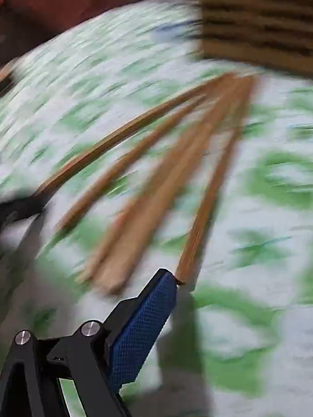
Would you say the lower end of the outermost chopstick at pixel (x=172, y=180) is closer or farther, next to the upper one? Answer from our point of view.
closer
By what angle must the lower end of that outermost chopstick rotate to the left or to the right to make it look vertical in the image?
turn it right by 33 degrees
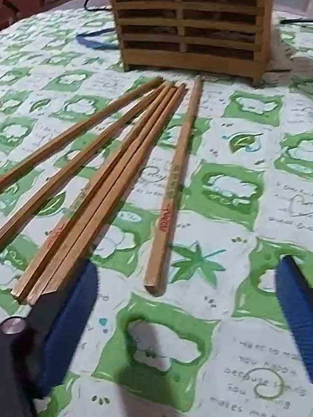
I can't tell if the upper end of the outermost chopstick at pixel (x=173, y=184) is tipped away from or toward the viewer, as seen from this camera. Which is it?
away
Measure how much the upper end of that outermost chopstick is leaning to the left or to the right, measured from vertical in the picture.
right by 13 degrees
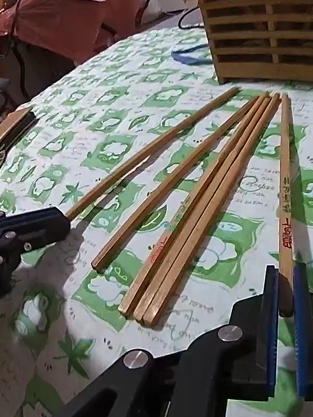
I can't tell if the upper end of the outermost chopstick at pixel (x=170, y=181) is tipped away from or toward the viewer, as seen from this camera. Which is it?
away
